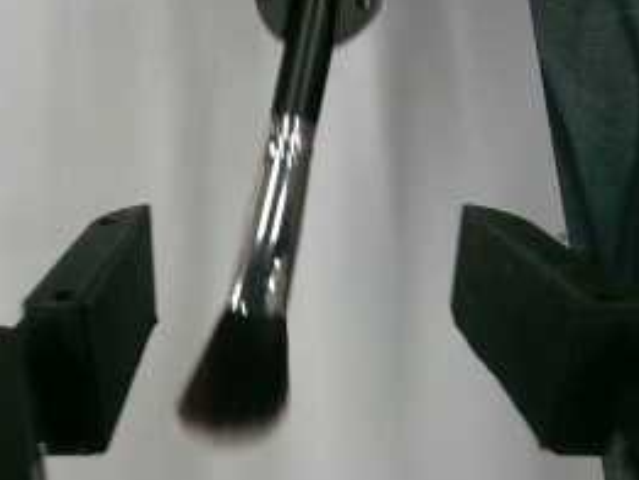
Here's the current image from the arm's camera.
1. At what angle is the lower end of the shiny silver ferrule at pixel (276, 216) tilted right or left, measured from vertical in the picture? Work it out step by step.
Ends: lower (257, 317); upper (295, 115)
Result: 11° left
